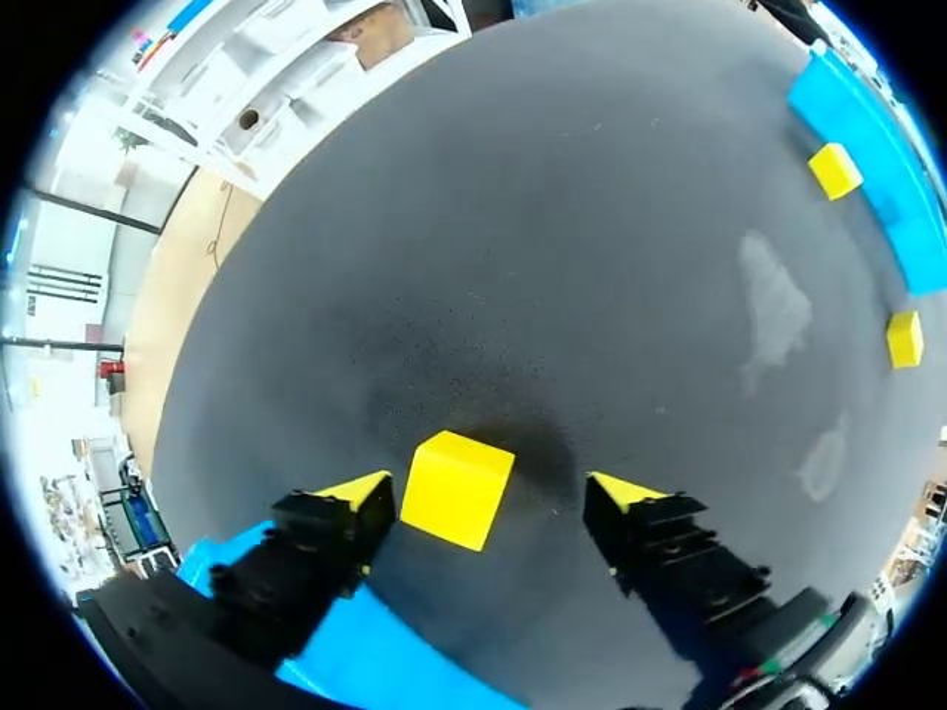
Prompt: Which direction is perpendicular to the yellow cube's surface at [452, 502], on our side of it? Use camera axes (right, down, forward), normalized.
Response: [-0.17, -0.06, -0.98]

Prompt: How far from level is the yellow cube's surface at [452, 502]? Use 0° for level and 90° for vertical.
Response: 3°

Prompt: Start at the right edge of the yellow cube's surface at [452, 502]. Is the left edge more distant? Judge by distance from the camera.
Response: yes

